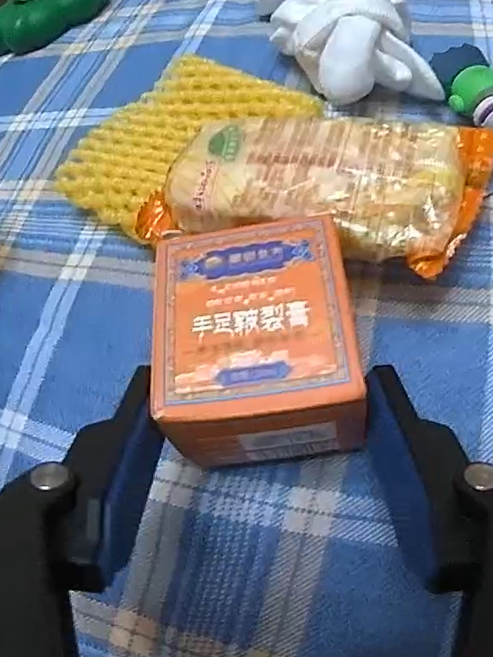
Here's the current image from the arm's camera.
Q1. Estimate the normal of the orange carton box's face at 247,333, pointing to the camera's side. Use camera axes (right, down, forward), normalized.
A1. (-0.21, -0.42, -0.88)

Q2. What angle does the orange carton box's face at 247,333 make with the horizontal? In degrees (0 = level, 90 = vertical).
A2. 2 degrees

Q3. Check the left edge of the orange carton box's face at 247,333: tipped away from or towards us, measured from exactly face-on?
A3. Away from us

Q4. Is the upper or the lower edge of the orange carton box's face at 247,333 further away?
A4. The upper edge

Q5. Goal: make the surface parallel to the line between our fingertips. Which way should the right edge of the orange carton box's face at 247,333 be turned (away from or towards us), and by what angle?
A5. Turn it 11 degrees away from us

